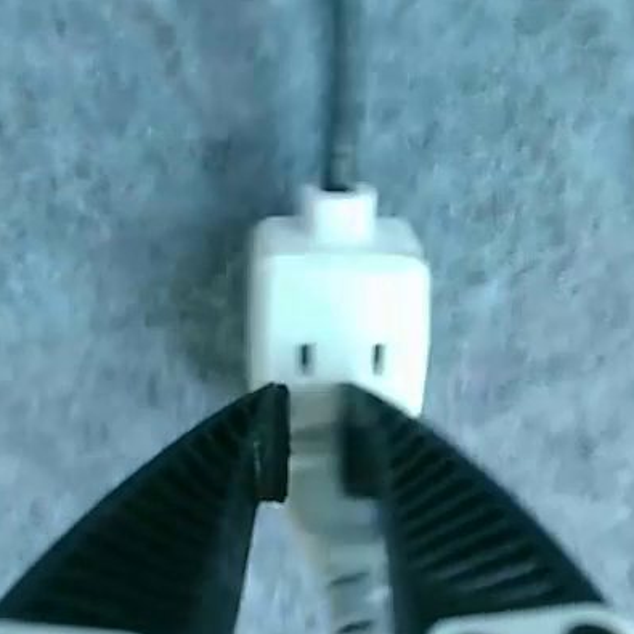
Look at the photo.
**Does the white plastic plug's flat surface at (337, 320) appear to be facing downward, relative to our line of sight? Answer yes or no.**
yes

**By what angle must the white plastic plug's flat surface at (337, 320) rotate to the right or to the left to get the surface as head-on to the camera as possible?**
0 deg

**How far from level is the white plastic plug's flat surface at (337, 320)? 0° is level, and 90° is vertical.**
3 deg

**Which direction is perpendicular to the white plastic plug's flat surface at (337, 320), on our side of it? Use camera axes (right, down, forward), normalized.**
(-0.03, 0.40, -0.91)

